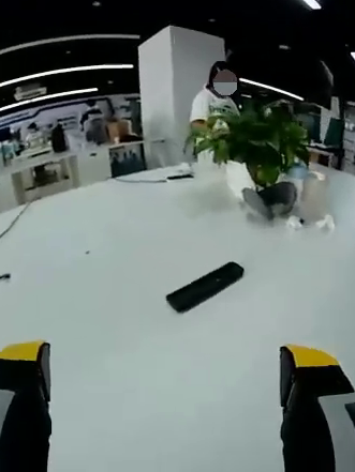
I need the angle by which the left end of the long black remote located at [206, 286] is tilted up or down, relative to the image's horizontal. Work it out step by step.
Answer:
Ends: left [170, 306]; right [241, 266]
Result: 29° down
